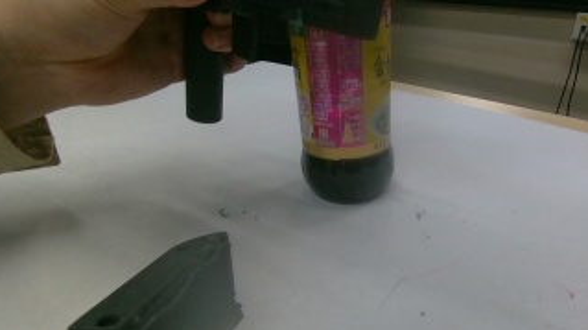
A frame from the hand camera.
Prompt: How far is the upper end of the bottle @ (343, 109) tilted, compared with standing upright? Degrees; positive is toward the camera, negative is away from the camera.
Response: 0

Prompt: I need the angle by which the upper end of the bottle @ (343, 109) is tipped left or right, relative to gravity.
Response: 3 degrees left.

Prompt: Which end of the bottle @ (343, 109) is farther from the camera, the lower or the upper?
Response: Lower.

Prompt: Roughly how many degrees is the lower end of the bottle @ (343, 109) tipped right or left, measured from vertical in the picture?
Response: 5 degrees right.

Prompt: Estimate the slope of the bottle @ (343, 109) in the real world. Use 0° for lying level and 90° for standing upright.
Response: 87 degrees.

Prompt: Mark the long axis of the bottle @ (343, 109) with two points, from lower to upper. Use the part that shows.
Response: (352, 203) and (334, 1)

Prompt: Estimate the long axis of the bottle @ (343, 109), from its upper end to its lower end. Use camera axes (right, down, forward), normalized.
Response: x=0.14, y=0.90, z=0.40

